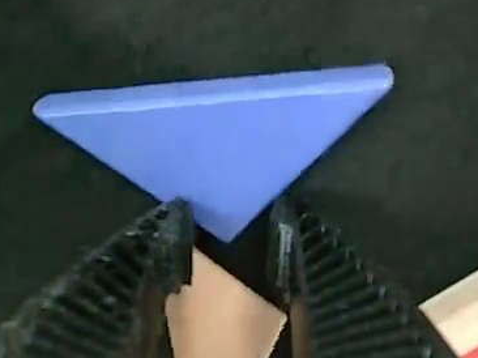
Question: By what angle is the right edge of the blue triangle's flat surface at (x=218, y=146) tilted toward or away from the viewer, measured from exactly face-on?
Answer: toward the viewer by 2°

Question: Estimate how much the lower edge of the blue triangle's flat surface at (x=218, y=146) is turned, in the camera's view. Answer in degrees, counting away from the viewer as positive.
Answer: 28

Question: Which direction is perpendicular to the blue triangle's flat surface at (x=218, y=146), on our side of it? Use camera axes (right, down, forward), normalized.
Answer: (0.01, 0.51, -0.86)

